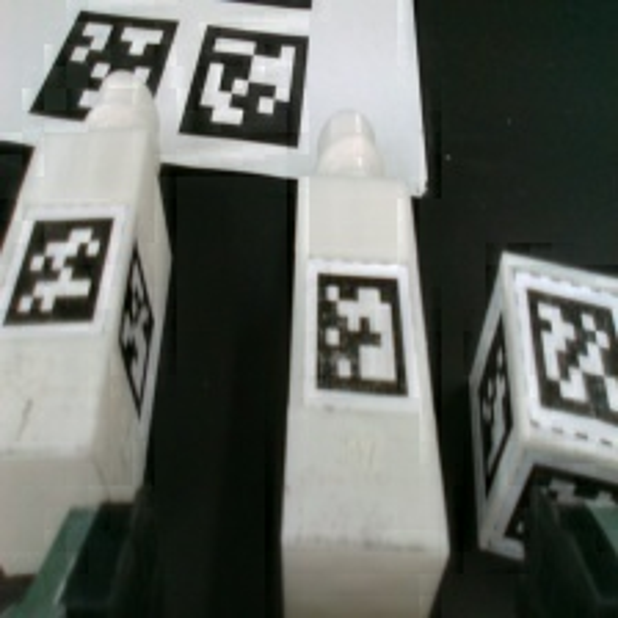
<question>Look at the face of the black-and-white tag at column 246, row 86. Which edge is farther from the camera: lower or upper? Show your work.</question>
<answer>Normal (right, down, forward): x=0.03, y=-0.67, z=-0.74
Result: Upper</answer>
